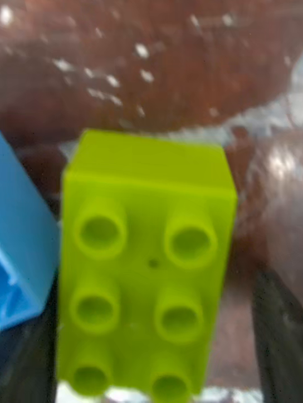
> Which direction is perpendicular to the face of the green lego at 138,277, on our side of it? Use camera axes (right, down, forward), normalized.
[0.00, 0.48, -0.88]
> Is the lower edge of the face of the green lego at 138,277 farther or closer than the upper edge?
farther
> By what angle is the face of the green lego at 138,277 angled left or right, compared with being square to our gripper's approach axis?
1 degree right
